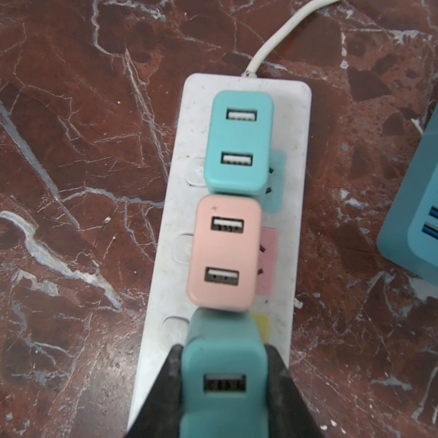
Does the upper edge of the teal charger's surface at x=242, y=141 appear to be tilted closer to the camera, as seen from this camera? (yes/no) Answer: no
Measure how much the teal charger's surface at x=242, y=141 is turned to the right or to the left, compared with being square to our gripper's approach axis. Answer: left by 8°
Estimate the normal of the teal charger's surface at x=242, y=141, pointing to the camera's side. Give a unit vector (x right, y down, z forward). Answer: (-0.10, -0.17, -0.98)
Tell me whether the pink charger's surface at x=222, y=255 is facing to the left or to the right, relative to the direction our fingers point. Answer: left
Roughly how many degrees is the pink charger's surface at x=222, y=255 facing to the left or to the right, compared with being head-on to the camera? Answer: left by 5°
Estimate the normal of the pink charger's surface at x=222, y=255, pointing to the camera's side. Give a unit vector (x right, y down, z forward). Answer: (-0.11, -0.15, -0.98)
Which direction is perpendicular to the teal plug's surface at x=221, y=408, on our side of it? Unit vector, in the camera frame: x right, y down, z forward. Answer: (0.00, -0.13, -0.99)
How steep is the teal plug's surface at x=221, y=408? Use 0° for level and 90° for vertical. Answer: 5°
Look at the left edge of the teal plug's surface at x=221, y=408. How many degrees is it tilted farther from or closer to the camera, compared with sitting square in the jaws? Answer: farther by 1°
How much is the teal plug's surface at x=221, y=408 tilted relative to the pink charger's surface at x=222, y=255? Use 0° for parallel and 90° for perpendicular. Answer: 6°
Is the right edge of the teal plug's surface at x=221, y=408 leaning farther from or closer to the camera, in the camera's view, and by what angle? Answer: 0°
